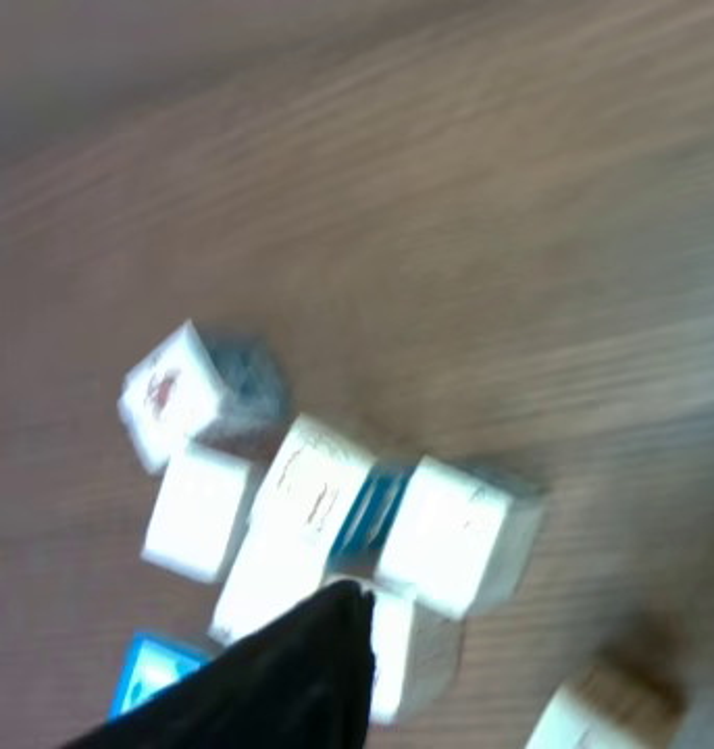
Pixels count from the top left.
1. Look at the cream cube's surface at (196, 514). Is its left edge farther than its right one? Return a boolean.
true
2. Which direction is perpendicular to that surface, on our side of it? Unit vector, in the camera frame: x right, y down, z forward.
x=-0.60, y=-0.14, z=-0.79
